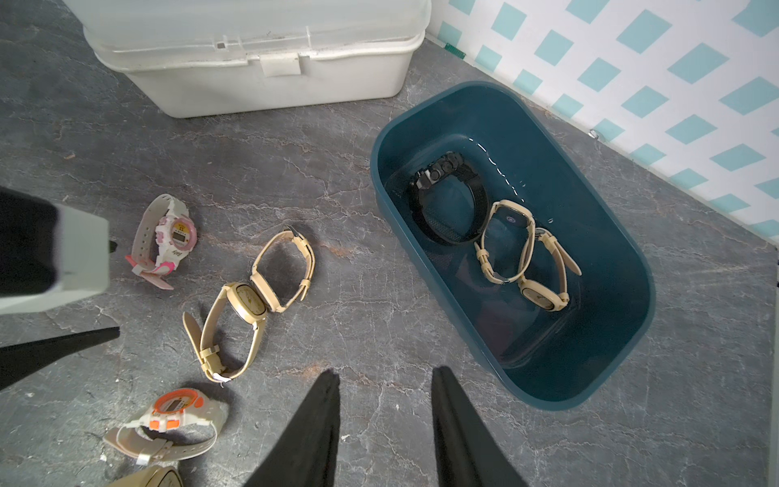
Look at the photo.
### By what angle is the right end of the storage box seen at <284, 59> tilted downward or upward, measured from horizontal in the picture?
Upward by 3 degrees

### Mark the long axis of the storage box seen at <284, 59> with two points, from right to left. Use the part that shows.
<428, 50> and <97, 70>

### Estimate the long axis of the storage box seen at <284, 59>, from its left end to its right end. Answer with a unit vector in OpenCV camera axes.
[0.96, -0.18, 0.22]

